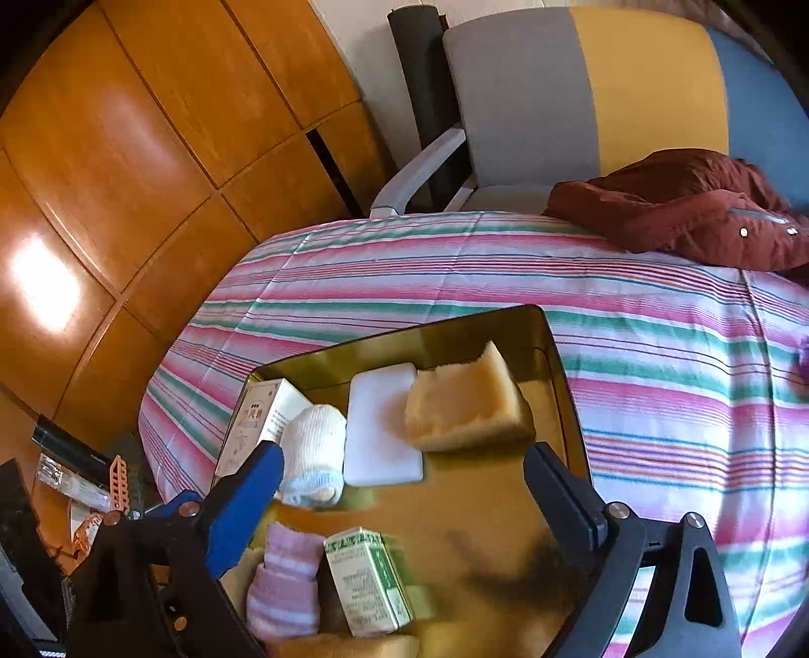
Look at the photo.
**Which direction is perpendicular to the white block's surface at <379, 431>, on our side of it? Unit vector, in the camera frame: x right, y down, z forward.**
x=-0.34, y=-0.63, z=-0.70

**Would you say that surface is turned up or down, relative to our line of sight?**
Up

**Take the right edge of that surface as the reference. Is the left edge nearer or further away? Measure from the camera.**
Further away

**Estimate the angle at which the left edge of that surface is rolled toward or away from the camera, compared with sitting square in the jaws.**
20° away

